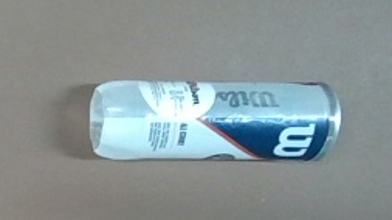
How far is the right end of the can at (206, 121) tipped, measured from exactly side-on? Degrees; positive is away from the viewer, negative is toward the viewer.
23
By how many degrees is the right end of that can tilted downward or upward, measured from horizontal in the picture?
0°
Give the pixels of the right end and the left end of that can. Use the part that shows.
(340, 120) and (90, 122)
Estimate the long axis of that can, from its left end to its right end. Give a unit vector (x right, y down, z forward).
(0.93, 0.01, 0.36)
